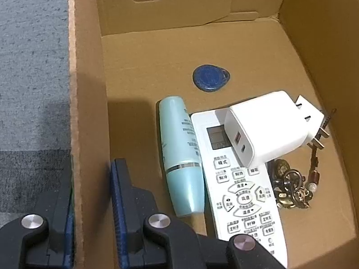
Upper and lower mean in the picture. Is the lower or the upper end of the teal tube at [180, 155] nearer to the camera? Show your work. Ends: upper [169, 96]; lower [189, 215]
Axis, lower to upper (right, down, forward): [-0.18, -0.92, 0.36]
Result: lower
